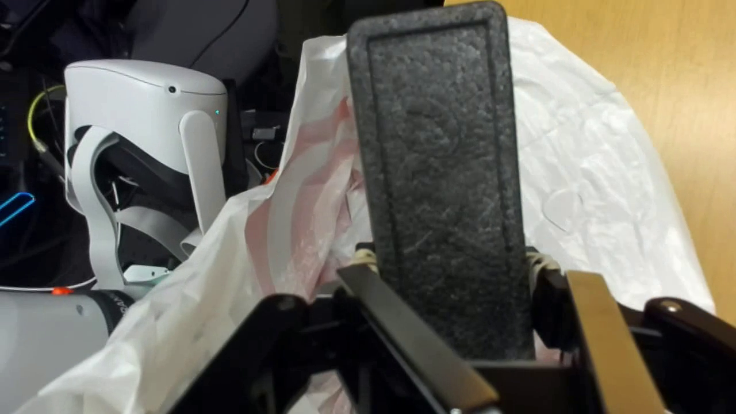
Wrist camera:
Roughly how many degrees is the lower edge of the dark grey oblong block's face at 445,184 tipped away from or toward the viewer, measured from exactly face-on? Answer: Away from the viewer by 6°
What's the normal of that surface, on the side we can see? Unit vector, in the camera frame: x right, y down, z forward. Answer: x=-0.06, y=0.16, z=-0.99
